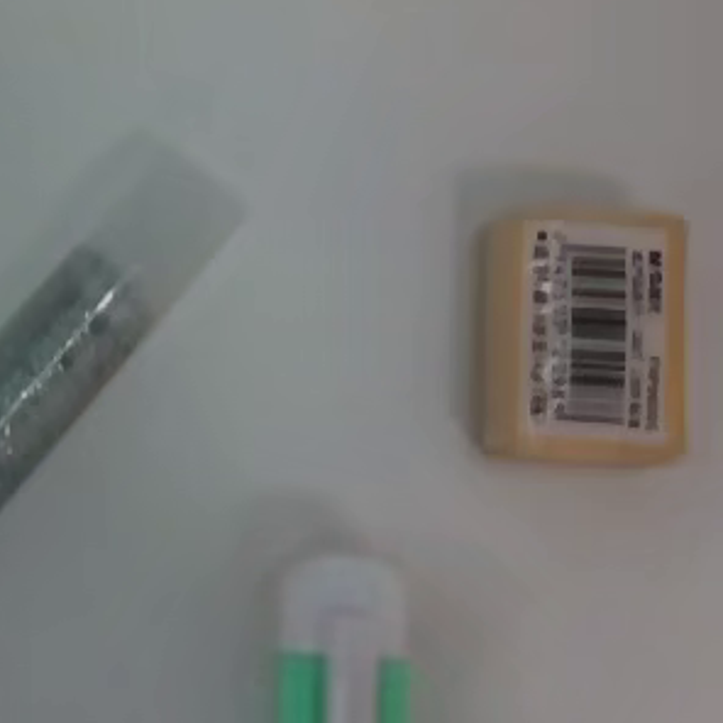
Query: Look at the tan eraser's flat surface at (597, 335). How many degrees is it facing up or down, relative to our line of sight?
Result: 7 deg up
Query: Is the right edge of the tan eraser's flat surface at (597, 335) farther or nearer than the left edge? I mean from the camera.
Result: farther
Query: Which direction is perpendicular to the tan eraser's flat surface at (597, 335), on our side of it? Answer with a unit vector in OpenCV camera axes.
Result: x=0.23, y=-0.10, z=-0.97
